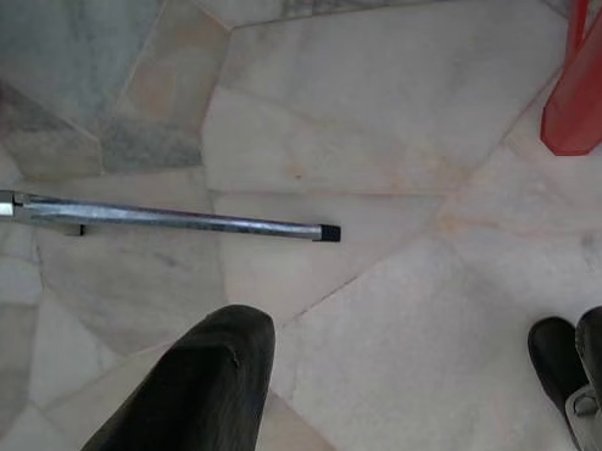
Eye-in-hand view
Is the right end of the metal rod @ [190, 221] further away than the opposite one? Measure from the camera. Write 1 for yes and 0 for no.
1
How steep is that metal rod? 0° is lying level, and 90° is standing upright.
52 degrees.
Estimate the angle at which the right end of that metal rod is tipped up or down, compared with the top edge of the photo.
4 degrees down.
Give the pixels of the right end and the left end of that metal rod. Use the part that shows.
[339, 233] and [0, 207]
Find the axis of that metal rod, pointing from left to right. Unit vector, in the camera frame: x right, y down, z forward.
[0.84, 0.06, 0.53]
